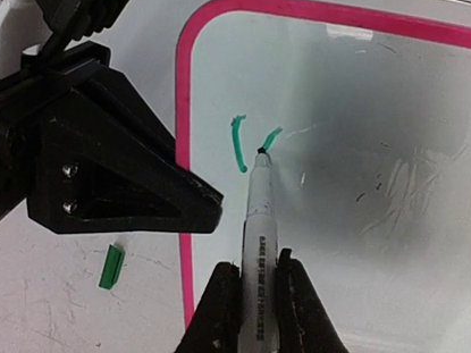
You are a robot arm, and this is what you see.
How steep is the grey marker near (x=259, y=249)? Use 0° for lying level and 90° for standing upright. 29 degrees.
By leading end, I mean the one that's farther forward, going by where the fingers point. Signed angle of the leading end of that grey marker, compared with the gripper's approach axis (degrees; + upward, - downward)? -3
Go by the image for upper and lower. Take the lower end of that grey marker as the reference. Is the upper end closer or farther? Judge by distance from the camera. Farther.
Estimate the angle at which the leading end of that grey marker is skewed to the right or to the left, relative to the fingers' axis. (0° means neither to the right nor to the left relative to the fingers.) 1 degree right.
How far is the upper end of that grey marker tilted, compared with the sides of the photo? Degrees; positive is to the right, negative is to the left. 1
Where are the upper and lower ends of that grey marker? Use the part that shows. (x=261, y=145) and (x=257, y=352)
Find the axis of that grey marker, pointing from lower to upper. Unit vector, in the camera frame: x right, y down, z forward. (0.06, -0.61, 0.79)
